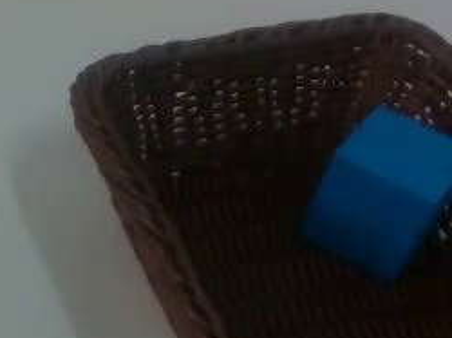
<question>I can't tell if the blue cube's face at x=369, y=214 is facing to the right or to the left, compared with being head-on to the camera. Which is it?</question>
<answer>left</answer>
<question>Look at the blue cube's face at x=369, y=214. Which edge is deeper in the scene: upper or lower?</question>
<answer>lower</answer>
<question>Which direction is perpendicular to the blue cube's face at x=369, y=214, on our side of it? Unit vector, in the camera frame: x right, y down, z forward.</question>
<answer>(-0.51, 0.47, -0.72)</answer>
